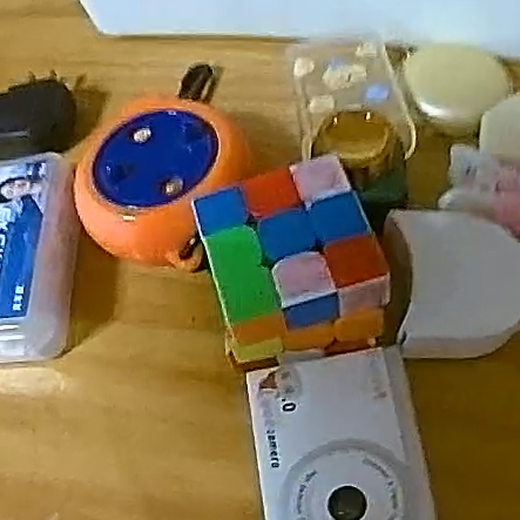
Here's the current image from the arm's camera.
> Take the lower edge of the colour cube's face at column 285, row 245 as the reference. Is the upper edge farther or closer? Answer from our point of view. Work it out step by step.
Normal (right, down, forward): [-0.11, -0.45, -0.89]
Result: farther
